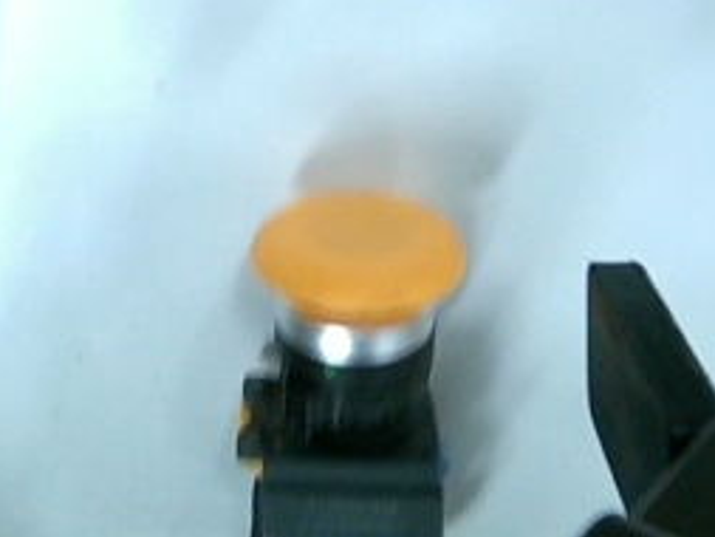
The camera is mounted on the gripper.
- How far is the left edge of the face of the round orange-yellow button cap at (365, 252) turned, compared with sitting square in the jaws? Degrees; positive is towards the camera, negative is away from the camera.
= 1
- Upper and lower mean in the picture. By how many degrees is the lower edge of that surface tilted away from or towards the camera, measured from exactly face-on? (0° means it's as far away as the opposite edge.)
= Towards by 43°.
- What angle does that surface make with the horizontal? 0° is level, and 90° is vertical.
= 68°.
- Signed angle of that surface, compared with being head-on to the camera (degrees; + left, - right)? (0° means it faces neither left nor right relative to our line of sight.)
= -2
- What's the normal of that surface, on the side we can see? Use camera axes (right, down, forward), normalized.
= x=0.02, y=-0.67, z=-0.74
